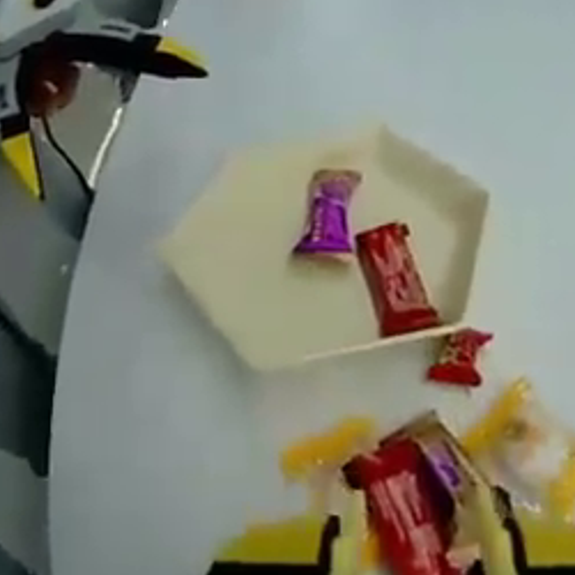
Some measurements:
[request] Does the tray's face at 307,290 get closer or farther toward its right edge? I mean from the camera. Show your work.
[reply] Normal (right, down, forward): (-0.15, -0.59, -0.79)
Result: closer
